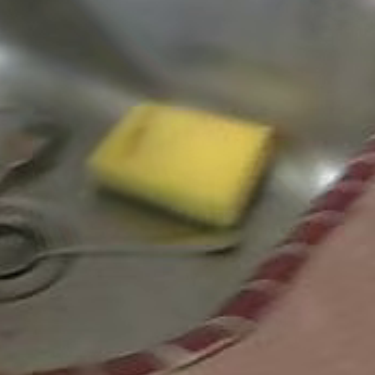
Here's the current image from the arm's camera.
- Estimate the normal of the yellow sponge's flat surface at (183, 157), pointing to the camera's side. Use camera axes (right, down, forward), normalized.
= x=-0.14, y=-0.60, z=-0.79
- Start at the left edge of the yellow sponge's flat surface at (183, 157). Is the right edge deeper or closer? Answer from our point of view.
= Closer
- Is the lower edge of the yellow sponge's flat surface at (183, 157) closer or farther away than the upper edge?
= Closer
